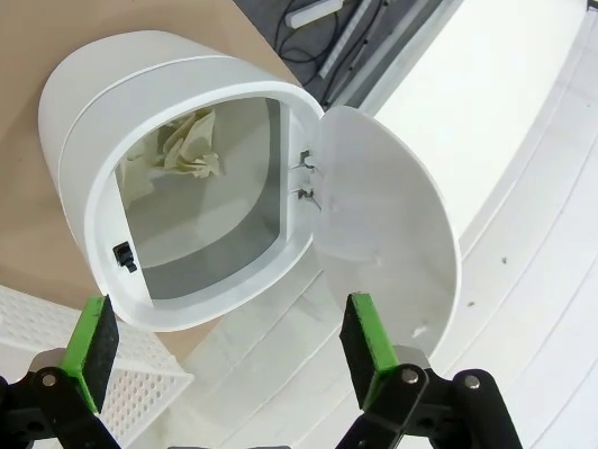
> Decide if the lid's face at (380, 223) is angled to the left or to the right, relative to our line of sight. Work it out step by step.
Normal (right, down, forward): [-0.91, 0.24, -0.33]
Result: Left
